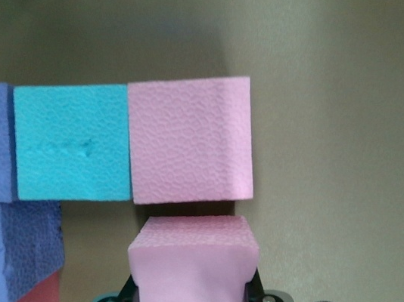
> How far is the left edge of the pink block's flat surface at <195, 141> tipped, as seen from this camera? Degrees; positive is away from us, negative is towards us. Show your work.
Normal (right, down, forward): [-0.10, 0.00, -0.99]
Result: 7
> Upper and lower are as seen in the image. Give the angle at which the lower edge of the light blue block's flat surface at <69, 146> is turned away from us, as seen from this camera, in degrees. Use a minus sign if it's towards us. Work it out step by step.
Normal (right, down, forward): [-0.06, -0.01, -1.00]
Result: -1
